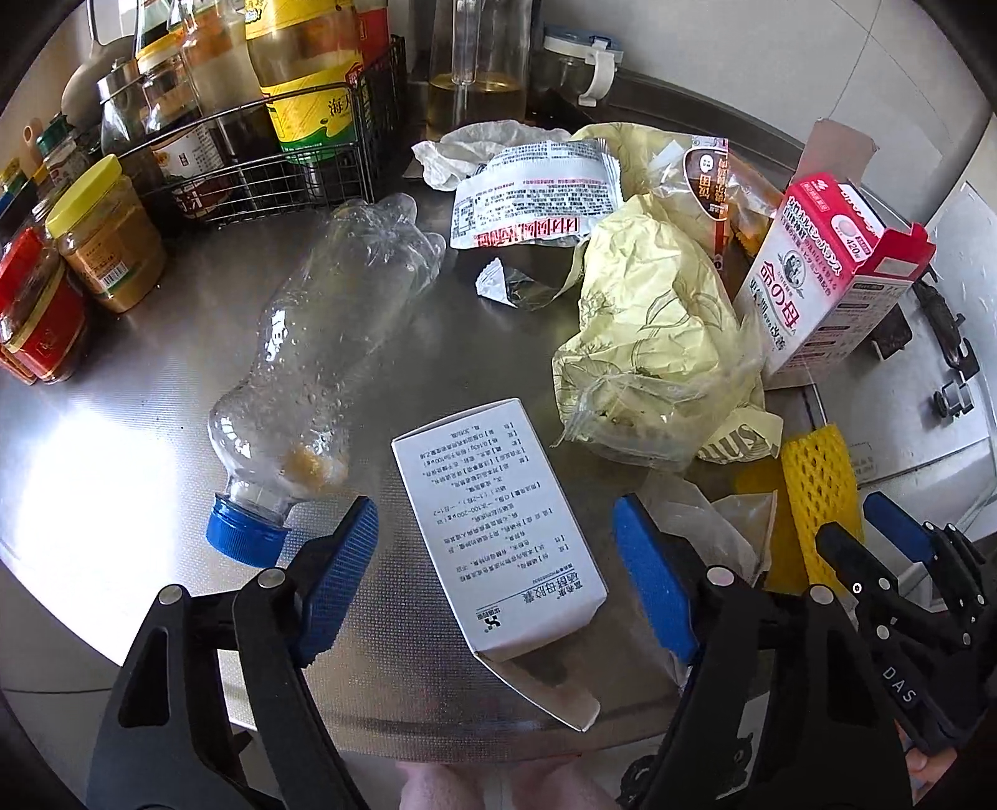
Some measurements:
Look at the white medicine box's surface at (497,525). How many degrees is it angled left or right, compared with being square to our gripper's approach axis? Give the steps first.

Normal (right, down, forward): [0.06, -0.41, -0.91]
Fingers: [-0.01, -0.27, 0.96]
Result: 4° right

